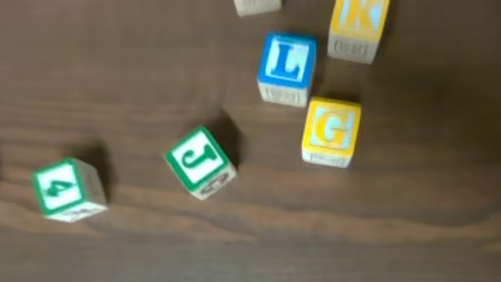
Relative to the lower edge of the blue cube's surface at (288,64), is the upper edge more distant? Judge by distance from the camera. yes
